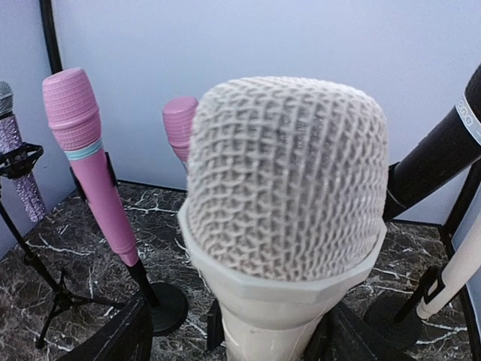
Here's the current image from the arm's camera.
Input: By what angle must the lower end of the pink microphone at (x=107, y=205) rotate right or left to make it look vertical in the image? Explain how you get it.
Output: Ends: lower (x=178, y=327); upper (x=58, y=72)
Result: turn it 25 degrees left
